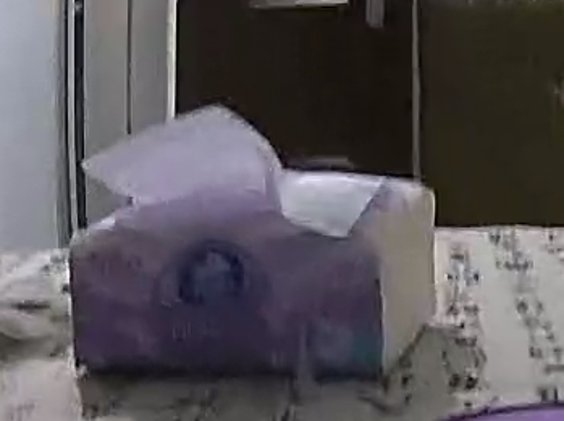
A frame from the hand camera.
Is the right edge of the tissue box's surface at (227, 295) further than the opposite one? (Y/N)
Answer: N
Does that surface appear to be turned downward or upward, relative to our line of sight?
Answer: Down
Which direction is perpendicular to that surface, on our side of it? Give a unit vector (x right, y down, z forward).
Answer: x=-0.32, y=0.12, z=-0.94
